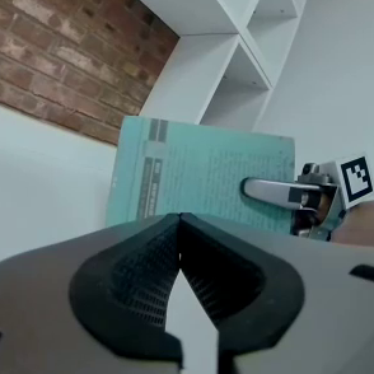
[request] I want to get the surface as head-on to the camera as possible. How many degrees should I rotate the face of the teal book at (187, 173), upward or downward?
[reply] turn it up by 4 degrees
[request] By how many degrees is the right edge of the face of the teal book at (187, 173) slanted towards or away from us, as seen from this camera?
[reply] away by 2 degrees
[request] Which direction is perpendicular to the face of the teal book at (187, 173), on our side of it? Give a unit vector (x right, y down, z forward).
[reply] x=0.03, y=0.14, z=-0.99
